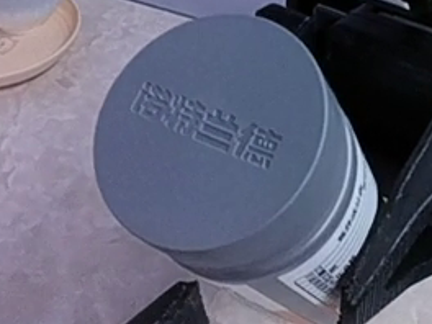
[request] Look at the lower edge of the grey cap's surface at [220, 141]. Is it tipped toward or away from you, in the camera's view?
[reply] Toward.
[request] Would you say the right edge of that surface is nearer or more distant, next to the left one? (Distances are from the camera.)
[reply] Nearer.
